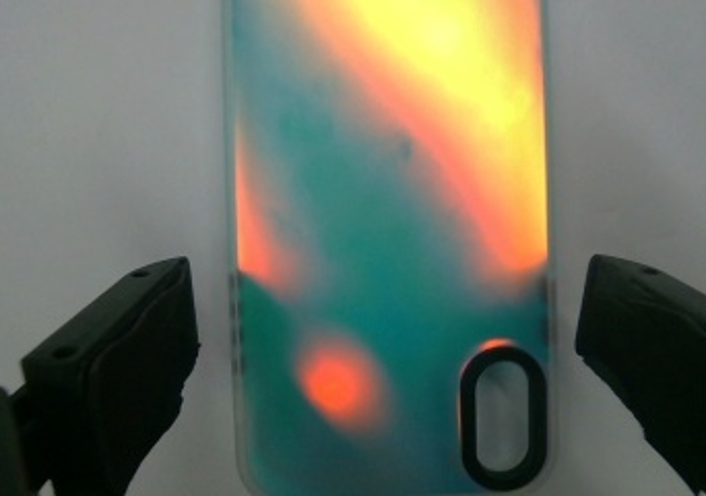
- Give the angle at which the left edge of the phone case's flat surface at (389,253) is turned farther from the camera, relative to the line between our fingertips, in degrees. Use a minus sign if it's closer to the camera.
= 1
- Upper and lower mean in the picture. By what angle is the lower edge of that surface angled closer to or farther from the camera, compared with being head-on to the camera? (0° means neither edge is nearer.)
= 1° farther
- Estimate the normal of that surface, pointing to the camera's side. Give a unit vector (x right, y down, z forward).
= (0.00, 0.01, -1.00)
